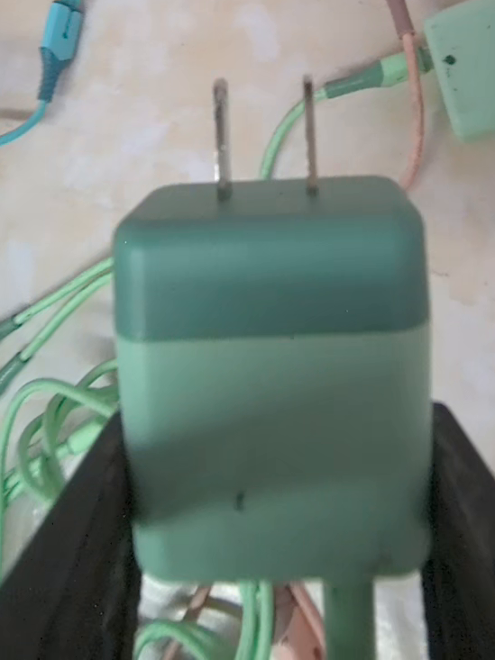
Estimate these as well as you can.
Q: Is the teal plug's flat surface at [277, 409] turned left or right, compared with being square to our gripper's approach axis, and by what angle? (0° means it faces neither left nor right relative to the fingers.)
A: Left by 3 degrees
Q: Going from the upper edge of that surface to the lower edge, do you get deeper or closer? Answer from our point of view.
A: Deeper
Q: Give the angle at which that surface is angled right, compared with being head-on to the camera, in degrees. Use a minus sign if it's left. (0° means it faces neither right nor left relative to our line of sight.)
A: -3
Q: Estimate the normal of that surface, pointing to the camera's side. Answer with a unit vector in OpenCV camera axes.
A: x=-0.09, y=0.43, z=-0.90
